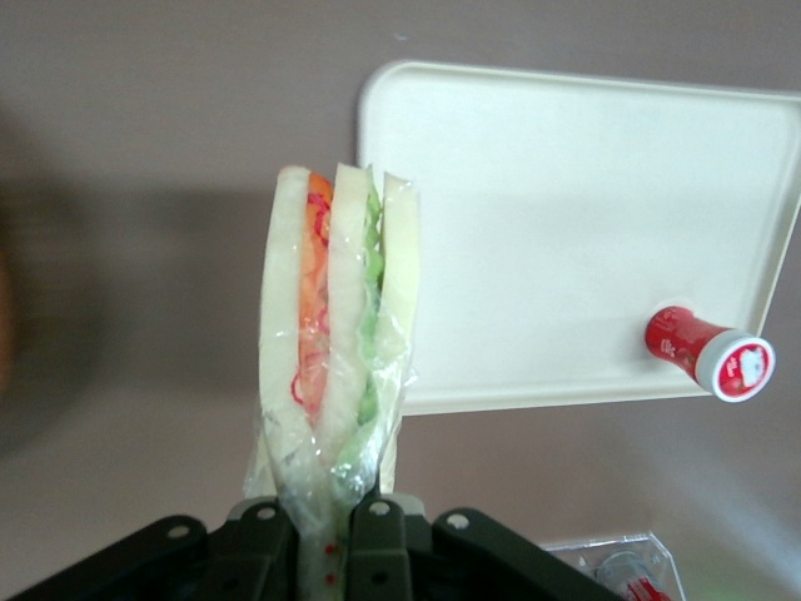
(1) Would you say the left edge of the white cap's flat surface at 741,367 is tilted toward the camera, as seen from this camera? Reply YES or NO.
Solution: YES
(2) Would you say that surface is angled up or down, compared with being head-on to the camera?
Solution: Down.
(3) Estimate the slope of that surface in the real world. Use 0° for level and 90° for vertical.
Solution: 4°.
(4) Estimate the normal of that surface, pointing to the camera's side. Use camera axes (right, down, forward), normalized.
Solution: x=0.11, y=0.29, z=-0.95
